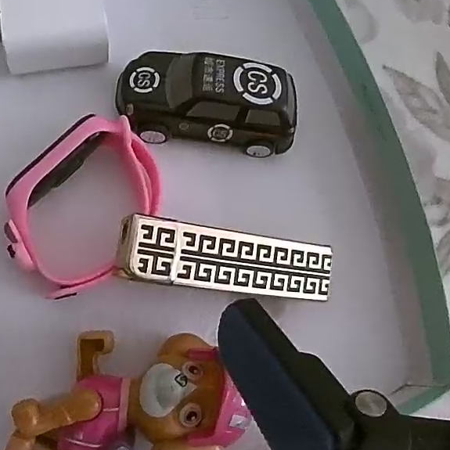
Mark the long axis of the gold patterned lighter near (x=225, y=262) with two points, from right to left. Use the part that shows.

(x=331, y=279) and (x=119, y=242)

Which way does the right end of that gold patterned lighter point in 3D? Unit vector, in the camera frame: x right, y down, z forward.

(0.89, 0.19, 0.43)

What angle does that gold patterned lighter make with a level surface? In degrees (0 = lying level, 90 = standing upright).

12°

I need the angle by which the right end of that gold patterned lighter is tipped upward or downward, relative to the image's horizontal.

10° downward

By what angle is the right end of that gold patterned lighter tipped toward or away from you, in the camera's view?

28° away from me

